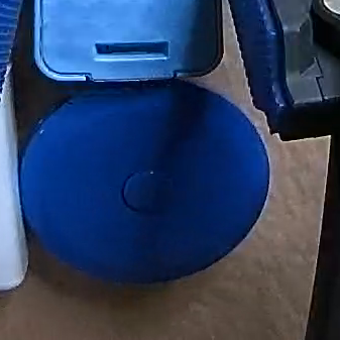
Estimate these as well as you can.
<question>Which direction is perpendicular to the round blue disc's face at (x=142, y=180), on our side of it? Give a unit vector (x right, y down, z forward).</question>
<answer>x=0.10, y=0.33, z=-0.94</answer>
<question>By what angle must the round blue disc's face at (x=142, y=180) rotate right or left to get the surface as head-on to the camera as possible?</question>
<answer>turn it 3 degrees left</answer>
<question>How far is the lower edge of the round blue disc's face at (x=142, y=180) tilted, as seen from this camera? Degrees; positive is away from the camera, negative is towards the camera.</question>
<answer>20</answer>
